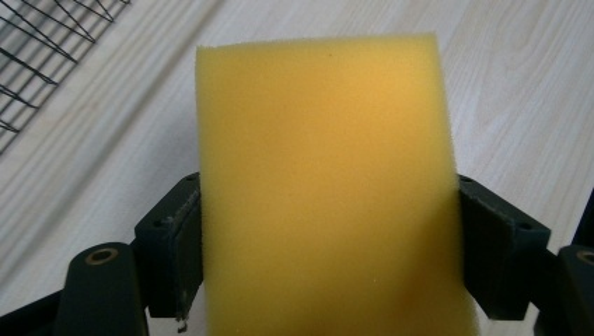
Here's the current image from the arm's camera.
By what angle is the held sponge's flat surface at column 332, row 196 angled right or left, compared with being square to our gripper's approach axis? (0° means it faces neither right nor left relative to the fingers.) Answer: 2 degrees right
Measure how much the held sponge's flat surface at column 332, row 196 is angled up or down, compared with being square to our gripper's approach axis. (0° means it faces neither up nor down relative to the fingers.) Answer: 20 degrees up
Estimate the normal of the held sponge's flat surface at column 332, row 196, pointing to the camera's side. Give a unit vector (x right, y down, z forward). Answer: [0.03, -0.04, -1.00]
